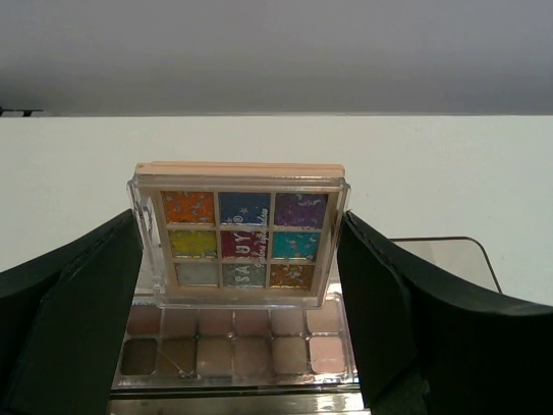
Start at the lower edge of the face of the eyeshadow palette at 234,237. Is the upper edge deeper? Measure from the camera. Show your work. Normal (right, down, forward): [0.03, 0.66, -0.75]
Result: No.
